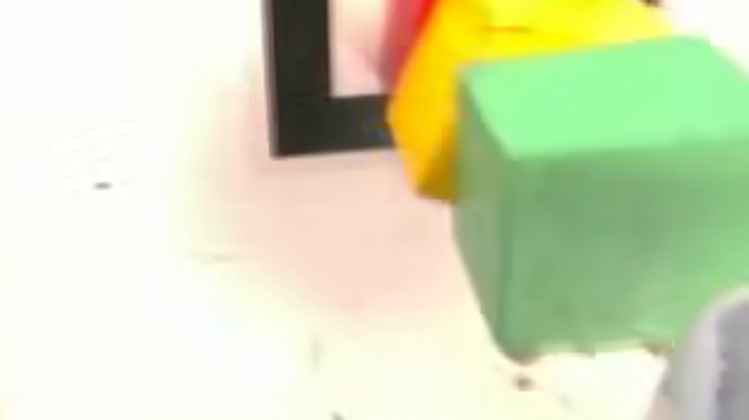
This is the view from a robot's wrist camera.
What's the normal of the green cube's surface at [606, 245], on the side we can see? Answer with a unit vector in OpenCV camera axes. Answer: (0.14, 0.44, -0.89)
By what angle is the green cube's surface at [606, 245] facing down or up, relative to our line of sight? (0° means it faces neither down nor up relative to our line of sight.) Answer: down by 29°
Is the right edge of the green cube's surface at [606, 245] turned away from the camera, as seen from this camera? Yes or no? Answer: yes
